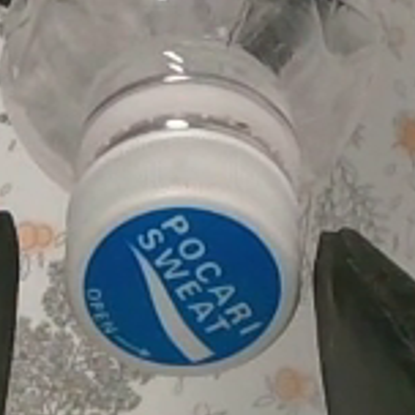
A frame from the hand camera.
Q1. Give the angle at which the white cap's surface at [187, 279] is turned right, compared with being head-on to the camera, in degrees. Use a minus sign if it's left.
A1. 1

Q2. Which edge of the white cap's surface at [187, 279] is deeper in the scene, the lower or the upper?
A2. the lower edge

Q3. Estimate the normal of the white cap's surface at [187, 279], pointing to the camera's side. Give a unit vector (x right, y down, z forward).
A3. [0.04, 0.53, -0.85]

